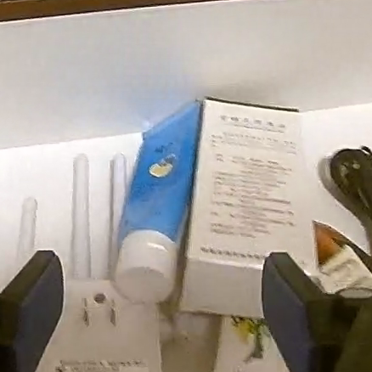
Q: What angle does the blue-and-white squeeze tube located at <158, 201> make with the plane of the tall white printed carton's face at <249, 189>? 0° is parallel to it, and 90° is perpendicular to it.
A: 1°
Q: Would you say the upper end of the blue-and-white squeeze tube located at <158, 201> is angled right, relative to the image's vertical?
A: Yes
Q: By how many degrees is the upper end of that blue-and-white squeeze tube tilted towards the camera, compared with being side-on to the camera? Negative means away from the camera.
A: -53
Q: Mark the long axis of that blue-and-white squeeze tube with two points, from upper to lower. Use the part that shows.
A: <179, 98> and <138, 303>
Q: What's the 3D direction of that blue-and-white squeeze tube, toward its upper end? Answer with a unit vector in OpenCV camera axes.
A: [0.09, -0.60, 0.80]
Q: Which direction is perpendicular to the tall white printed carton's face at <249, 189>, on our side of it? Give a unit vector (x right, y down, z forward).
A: [0.11, -0.78, -0.62]
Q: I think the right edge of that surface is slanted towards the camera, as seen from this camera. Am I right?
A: No
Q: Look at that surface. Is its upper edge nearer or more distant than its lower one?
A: More distant
